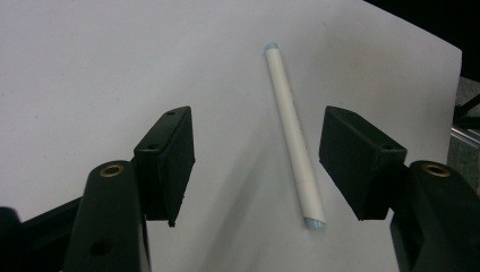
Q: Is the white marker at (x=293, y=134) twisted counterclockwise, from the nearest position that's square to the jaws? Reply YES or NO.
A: YES
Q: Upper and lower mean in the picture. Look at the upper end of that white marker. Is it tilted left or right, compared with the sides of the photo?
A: left
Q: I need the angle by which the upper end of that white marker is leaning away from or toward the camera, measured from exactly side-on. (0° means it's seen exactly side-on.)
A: 26° away from the camera
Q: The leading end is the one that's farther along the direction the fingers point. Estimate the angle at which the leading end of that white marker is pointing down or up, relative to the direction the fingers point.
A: 48° up
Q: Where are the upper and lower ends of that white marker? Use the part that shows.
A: (x=270, y=43) and (x=316, y=228)
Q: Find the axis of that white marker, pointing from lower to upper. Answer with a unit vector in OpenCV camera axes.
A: (-0.13, -0.90, 0.42)
